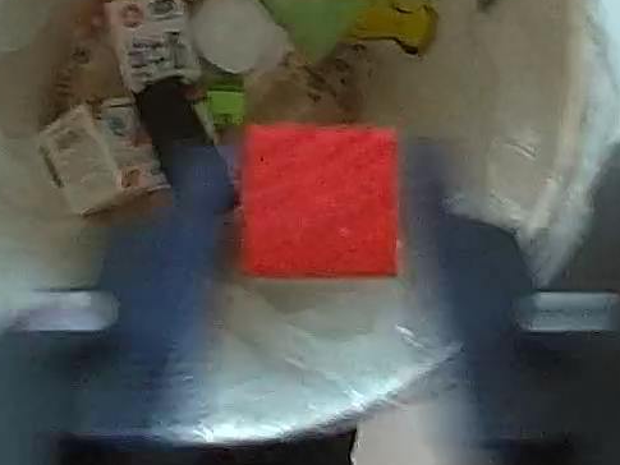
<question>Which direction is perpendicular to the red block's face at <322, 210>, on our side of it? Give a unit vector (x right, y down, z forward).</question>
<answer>[0.08, 0.05, -1.00]</answer>
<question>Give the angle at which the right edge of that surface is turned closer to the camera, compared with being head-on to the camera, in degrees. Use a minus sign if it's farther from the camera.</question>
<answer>-5</answer>
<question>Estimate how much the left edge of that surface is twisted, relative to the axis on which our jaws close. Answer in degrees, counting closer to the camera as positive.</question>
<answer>5</answer>
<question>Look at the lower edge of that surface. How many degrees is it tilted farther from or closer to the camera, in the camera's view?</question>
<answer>1 degree farther</answer>
